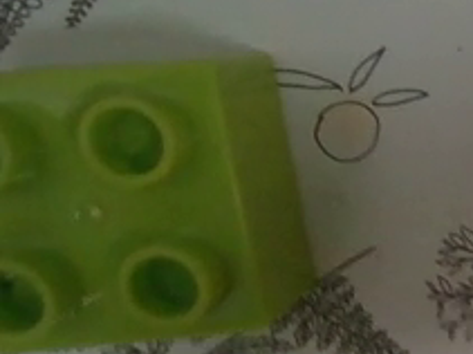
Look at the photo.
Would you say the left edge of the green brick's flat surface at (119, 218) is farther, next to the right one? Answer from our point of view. yes
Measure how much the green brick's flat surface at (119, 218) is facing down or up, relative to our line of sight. down by 14°
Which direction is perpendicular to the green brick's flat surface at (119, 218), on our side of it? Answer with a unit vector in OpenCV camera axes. x=-0.32, y=0.17, z=-0.93
